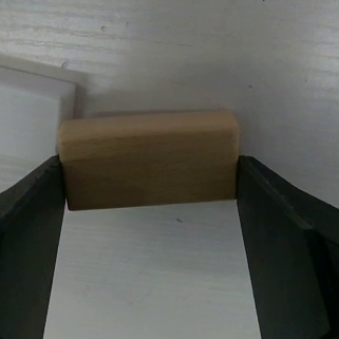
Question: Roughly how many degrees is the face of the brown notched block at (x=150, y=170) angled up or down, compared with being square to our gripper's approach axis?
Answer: 31 degrees up

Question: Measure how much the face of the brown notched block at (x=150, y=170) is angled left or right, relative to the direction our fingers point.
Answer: 0 degrees

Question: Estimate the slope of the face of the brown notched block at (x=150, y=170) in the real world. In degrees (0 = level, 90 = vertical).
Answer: 11 degrees

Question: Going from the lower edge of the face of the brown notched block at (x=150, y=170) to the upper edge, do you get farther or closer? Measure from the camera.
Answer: Closer

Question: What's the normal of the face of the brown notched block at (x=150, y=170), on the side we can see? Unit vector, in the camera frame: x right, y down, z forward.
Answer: x=0.02, y=0.46, z=-0.89

